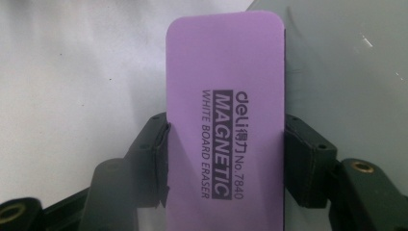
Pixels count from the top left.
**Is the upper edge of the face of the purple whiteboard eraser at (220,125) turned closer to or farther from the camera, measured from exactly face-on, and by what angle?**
Closer by 4 deg.

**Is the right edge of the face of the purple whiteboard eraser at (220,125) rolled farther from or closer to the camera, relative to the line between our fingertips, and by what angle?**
Closer by 9 deg.

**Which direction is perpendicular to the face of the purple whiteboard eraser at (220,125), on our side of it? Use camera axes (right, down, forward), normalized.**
x=-0.14, y=0.02, z=-0.99

